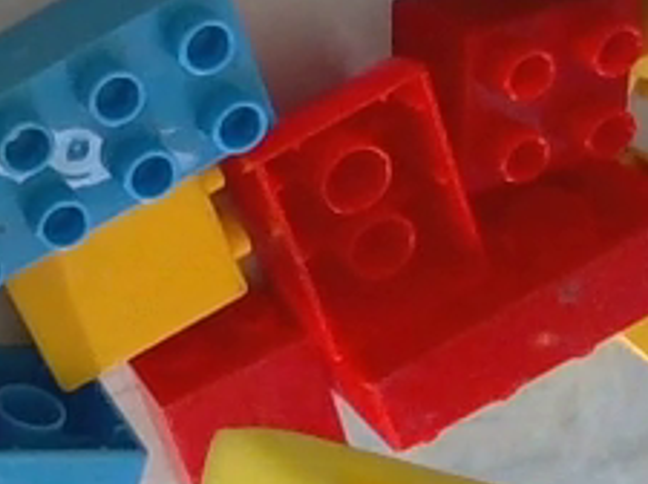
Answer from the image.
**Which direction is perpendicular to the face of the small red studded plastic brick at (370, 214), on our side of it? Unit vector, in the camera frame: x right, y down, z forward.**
[0.50, 0.45, -0.74]

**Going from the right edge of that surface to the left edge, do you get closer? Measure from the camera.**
Yes.

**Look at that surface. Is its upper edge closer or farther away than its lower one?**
Closer.

